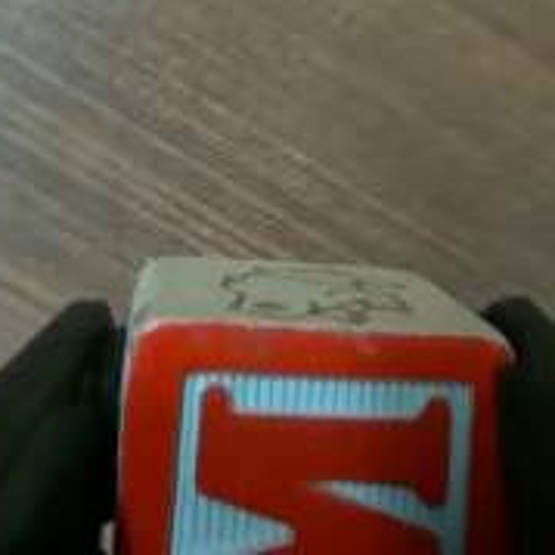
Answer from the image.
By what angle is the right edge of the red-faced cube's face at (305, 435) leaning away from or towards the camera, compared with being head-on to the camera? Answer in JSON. {"direction": "away", "degrees": 5}
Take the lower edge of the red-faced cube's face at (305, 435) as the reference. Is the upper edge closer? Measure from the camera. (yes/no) yes
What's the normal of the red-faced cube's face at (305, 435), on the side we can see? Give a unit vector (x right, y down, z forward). [0.06, 0.21, -0.98]
